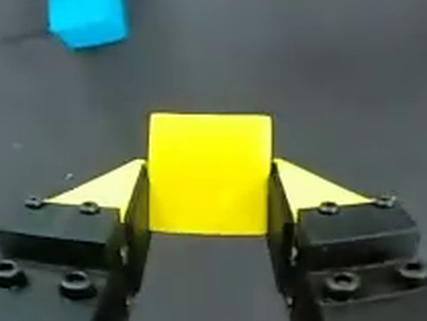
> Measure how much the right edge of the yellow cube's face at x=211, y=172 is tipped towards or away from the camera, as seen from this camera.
Away from the camera by 2°.
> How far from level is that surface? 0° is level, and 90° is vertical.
7°.
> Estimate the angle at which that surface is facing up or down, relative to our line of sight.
Up by 2°.
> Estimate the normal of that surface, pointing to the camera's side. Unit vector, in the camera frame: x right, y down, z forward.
x=0.04, y=-0.06, z=-1.00
